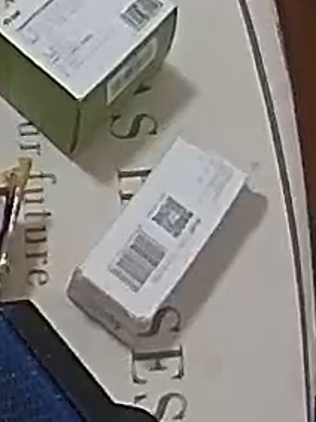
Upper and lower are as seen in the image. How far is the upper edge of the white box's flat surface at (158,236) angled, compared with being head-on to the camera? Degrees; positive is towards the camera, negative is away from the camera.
-25

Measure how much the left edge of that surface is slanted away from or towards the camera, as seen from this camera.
towards by 12°

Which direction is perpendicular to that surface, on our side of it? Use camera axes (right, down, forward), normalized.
x=0.18, y=-0.45, z=-0.88

